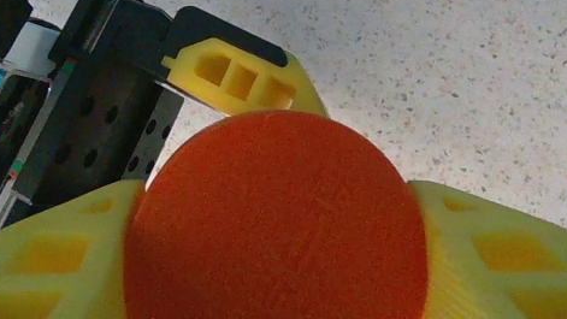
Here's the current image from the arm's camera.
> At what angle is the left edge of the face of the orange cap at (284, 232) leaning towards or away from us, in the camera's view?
towards us by 5°
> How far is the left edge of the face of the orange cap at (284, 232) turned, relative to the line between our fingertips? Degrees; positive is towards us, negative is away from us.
5
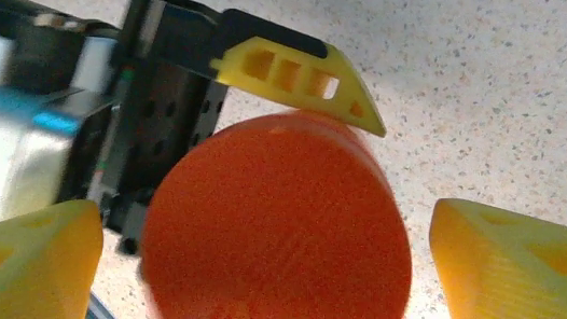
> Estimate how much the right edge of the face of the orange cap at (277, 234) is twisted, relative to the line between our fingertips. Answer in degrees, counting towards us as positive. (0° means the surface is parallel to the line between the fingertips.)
9
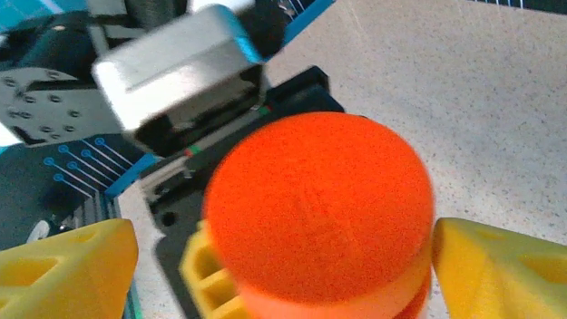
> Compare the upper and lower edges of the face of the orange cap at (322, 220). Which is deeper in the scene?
the upper edge
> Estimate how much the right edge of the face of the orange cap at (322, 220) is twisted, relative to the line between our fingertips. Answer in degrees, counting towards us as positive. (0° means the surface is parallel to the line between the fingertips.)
8
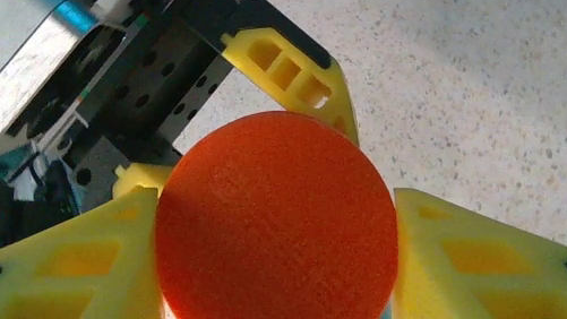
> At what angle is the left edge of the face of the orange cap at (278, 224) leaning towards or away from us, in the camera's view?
0°
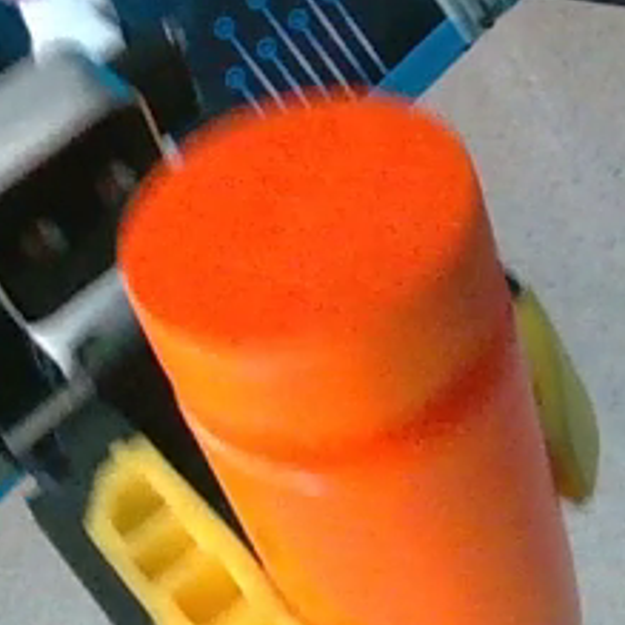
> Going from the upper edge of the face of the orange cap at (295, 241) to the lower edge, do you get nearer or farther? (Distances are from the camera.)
nearer
